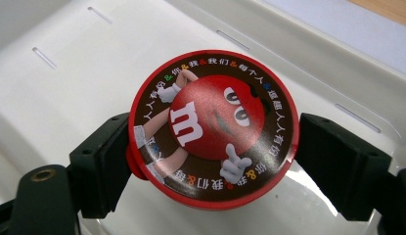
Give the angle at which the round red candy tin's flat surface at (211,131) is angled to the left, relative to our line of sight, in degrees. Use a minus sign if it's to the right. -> -3
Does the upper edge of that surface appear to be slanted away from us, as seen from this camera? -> yes
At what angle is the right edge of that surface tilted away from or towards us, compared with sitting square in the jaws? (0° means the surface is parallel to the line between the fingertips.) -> towards by 1 degree
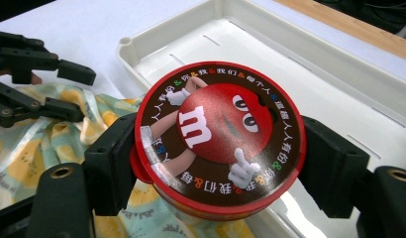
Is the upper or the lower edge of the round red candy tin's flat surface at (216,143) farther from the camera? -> upper
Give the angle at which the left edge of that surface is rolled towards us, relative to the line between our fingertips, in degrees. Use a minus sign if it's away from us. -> 1
